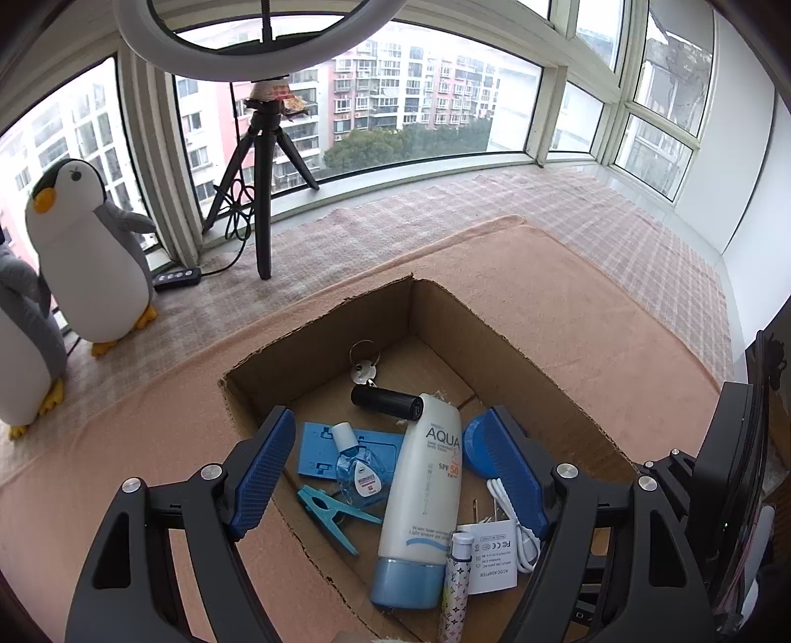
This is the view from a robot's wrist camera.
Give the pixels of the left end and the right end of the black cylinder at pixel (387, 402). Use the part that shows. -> (351, 392) and (422, 410)
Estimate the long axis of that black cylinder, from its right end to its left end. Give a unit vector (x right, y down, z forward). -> x=-0.86, y=-0.09, z=0.49
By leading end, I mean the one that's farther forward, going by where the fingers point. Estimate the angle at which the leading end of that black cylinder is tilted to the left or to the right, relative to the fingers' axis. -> left by 58 degrees
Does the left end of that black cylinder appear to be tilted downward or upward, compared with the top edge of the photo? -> up
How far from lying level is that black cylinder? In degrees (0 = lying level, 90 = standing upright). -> 22 degrees
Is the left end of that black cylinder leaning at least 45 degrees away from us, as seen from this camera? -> no
